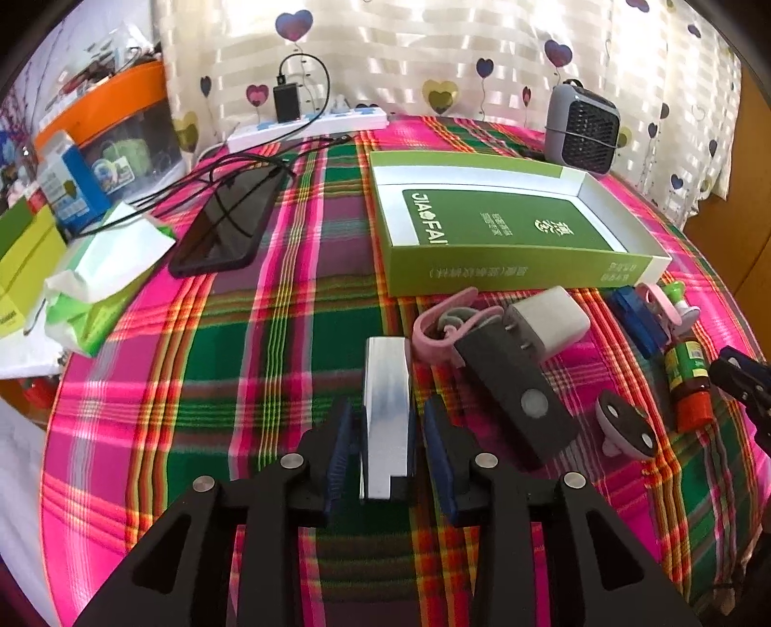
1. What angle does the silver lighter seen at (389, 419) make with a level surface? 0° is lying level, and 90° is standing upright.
5°
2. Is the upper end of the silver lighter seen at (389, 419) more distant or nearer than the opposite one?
more distant
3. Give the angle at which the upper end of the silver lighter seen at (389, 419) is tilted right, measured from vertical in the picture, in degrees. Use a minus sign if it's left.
1
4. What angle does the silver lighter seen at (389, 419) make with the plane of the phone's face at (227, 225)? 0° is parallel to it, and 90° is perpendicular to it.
4°
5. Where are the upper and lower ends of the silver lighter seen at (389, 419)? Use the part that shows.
(390, 337) and (387, 500)
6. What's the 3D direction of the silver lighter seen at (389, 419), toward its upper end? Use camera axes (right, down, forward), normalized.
x=0.02, y=-0.83, z=0.56
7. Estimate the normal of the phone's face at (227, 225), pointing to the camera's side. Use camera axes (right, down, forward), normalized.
x=0.01, y=-0.62, z=-0.78
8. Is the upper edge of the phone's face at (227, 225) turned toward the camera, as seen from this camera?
no
